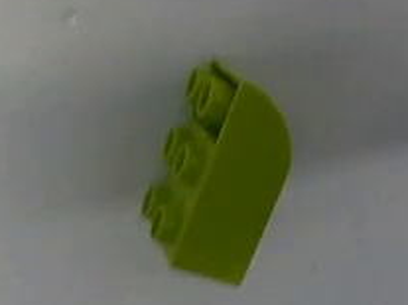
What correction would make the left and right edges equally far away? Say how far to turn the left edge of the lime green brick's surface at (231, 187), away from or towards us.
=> turn it away from us by 16°
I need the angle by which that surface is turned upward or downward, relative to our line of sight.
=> down by 21°
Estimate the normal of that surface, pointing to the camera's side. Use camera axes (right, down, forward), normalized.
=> [0.23, 0.31, -0.92]
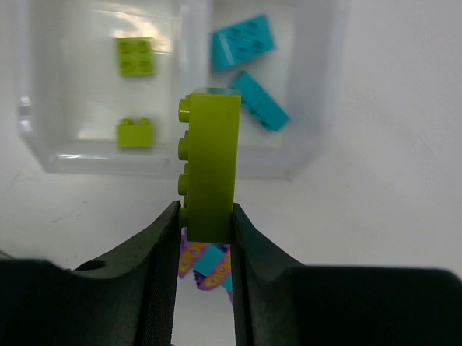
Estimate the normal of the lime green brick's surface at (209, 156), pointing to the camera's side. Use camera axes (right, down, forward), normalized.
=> [0.00, 0.32, -0.95]
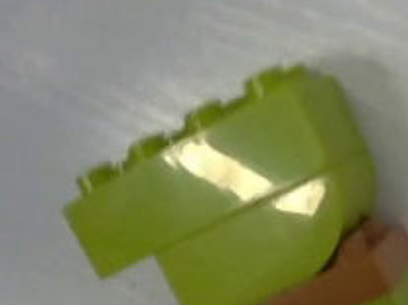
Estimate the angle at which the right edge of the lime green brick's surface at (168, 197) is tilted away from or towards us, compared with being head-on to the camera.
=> towards by 28°
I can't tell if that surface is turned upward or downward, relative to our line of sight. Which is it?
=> down
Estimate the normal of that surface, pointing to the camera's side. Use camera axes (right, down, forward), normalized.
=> [-0.42, 0.13, -0.90]
